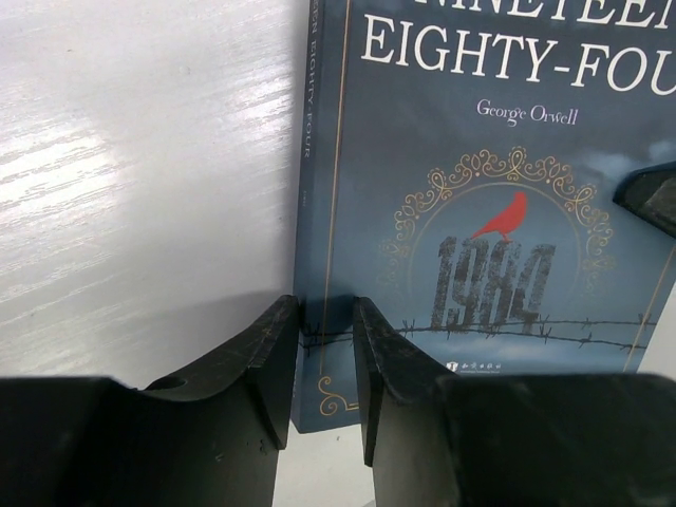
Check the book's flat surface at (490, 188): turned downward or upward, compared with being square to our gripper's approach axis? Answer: Up.
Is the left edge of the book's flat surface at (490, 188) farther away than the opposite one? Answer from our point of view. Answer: No.
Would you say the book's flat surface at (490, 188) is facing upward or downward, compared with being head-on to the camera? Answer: Down.
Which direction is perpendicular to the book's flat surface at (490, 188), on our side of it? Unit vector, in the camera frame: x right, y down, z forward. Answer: x=0.13, y=0.30, z=-0.94
